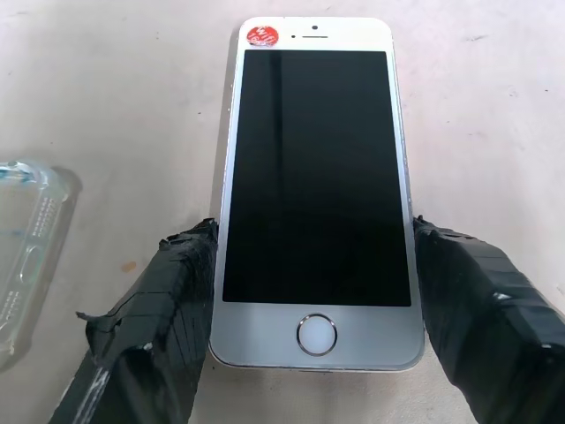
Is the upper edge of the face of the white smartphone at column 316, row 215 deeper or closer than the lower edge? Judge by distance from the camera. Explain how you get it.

Normal (right, down, forward): (-0.02, -0.37, -0.93)
Result: Deeper

